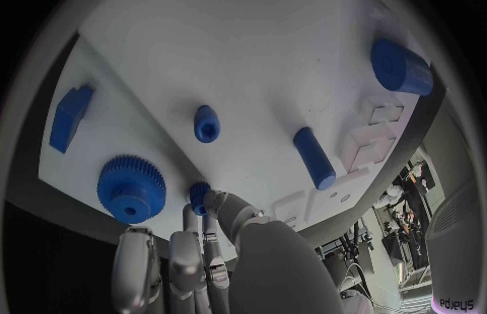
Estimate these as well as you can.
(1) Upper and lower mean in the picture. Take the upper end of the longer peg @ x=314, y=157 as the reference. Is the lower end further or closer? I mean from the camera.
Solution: Closer.
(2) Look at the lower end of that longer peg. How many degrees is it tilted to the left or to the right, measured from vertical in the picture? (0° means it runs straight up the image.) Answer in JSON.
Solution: {"direction": "right", "degrees": 29}
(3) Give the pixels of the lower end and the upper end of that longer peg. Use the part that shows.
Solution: x=329, y=186 and x=298, y=130
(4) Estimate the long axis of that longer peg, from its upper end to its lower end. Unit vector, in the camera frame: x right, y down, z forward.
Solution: [0.28, 0.67, -0.69]
